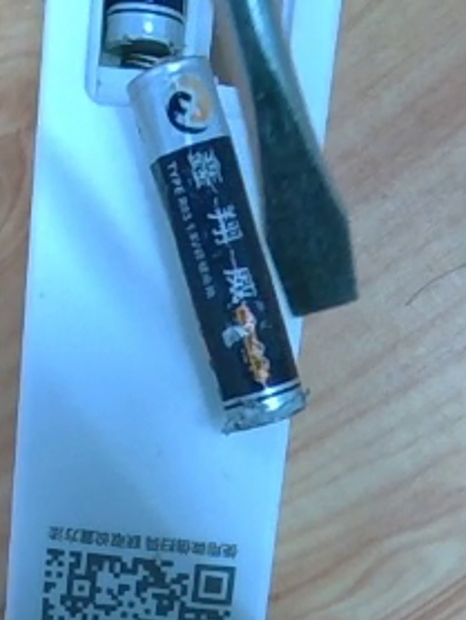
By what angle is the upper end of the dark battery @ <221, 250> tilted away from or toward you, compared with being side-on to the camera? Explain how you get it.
Ends: upper <166, 61>; lower <270, 423>
Axis, lower to upper (right, down, forward): x=-0.29, y=-0.95, z=0.07
Result: Away by 7 degrees
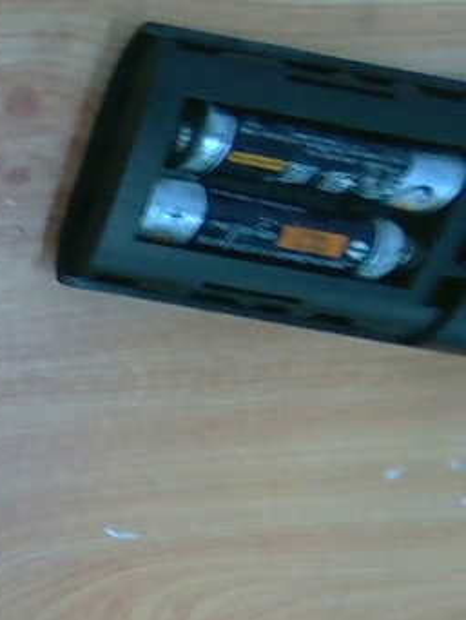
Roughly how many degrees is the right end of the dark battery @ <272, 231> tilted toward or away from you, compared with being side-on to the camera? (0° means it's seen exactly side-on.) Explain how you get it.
Ends: right <420, 260>; left <146, 205>
Axis, left to right (right, down, forward): x=0.81, y=0.23, z=0.54
Result: Away by 34 degrees
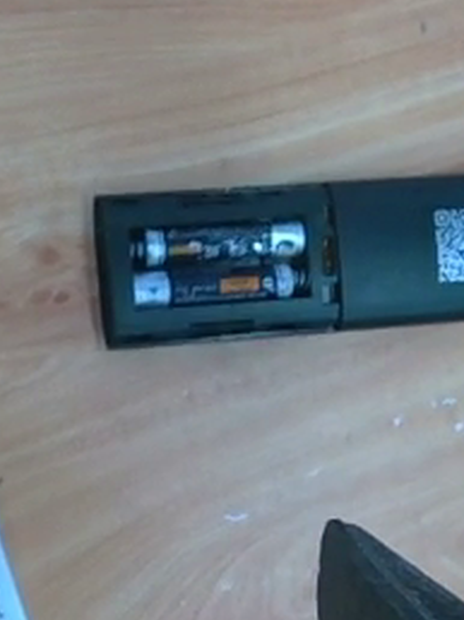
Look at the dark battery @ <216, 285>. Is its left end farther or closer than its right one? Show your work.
Ends: left <133, 291>; right <301, 279>
Axis, right to left (right, down, forward): x=-0.97, y=0.07, z=-0.24
Result: Closer
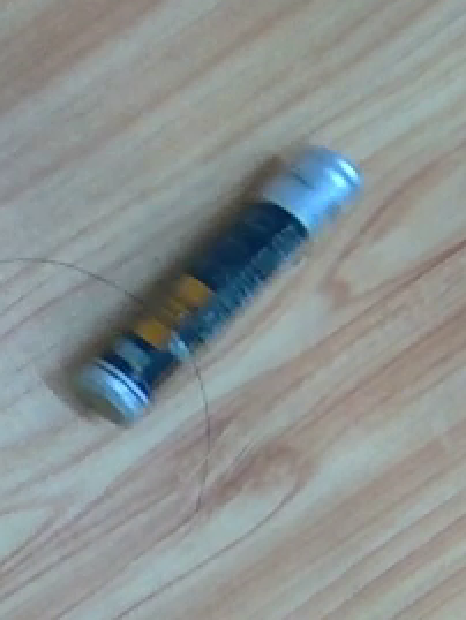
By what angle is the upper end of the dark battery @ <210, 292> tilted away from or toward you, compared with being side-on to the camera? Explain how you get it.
Ends: upper <341, 155>; lower <96, 409>
Axis, lower to upper (right, down, forward): x=0.61, y=-0.71, z=0.35
Result: Away by 21 degrees
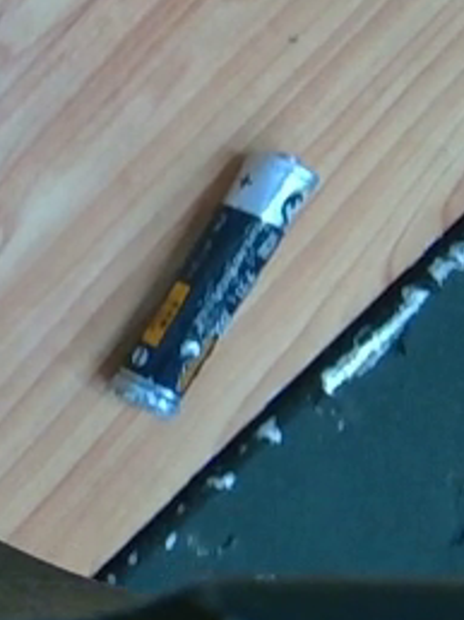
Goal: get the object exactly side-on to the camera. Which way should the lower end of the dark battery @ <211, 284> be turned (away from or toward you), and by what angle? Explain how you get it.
Ends: lower <137, 406>; upper <288, 155>
Axis, upper to lower (right, down, forward): x=-0.47, y=0.88, z=-0.08
Result: Turn it away from me by 5 degrees
